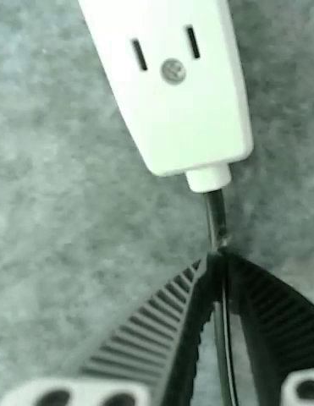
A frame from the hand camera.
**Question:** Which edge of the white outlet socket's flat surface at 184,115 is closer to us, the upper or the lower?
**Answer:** The upper edge.

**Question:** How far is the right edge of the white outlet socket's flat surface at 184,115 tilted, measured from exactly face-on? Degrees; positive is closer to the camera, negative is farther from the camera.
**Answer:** 10

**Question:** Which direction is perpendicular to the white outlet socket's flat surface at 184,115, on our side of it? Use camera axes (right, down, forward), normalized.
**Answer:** [-0.22, 0.52, -0.82]

